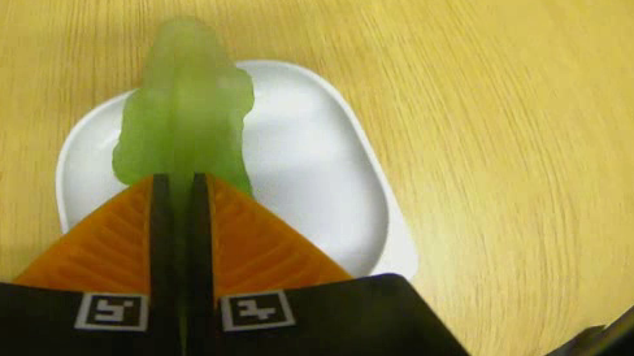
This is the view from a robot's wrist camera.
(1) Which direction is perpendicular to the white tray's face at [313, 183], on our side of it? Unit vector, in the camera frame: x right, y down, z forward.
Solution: [0.06, -0.14, -0.99]
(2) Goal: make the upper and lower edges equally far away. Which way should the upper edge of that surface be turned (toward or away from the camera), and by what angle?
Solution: turn it toward the camera by 7 degrees
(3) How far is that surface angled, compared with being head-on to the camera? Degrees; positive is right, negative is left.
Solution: 3
